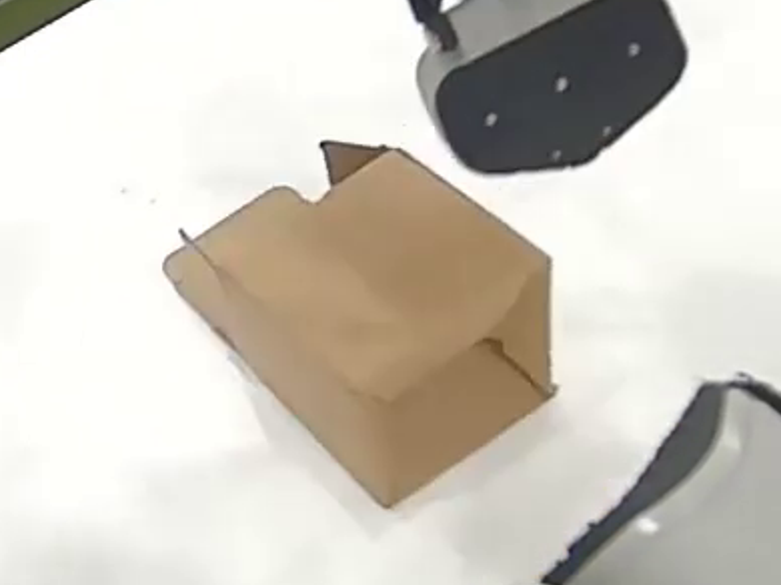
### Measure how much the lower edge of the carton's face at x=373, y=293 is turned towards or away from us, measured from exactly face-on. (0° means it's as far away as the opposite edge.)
towards us by 35 deg

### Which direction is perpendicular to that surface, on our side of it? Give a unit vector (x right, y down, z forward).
x=-0.16, y=-0.56, z=-0.81

